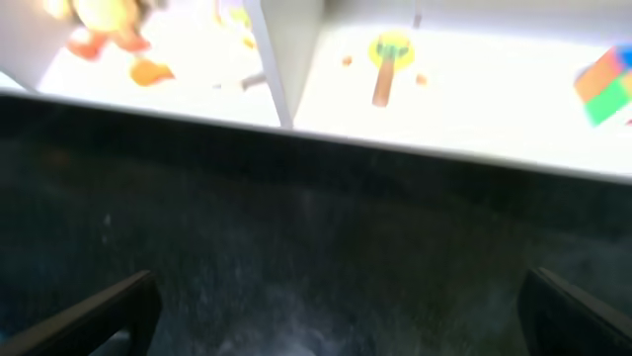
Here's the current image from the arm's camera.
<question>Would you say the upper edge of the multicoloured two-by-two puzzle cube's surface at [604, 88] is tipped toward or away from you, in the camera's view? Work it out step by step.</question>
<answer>Normal (right, down, forward): [-0.98, 0.18, 0.01]
Result: Toward me.</answer>
